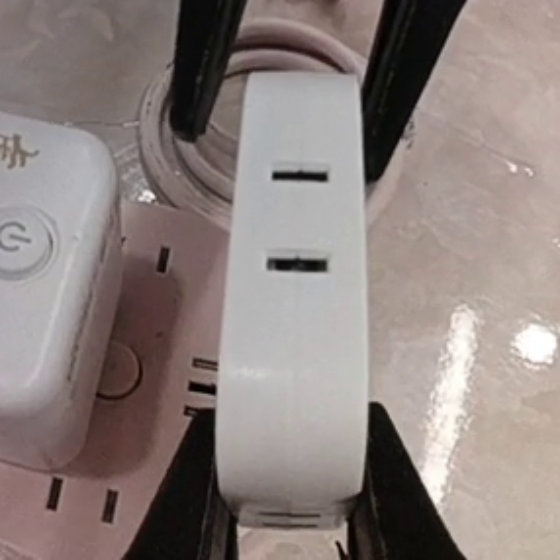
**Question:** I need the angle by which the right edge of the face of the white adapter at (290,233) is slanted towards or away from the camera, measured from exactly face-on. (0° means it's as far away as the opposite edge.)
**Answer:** away from the camera by 2°

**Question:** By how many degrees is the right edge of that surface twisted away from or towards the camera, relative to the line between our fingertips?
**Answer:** away from the camera by 2°

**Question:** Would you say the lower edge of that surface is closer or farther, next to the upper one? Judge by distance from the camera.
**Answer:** closer

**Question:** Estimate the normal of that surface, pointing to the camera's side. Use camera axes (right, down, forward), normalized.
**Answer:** (0.02, -0.42, -0.91)

